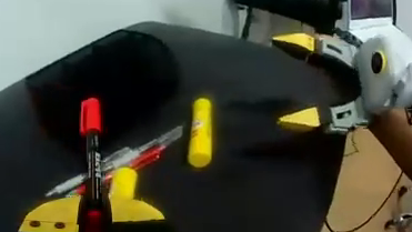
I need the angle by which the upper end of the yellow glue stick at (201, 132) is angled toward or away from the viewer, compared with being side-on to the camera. 45° away from the viewer.
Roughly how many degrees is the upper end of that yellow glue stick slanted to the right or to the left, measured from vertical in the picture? 4° to the right.
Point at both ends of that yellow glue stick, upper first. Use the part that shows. (202, 98) and (198, 167)
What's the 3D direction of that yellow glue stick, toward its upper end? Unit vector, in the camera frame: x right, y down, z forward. [0.01, -0.67, 0.74]
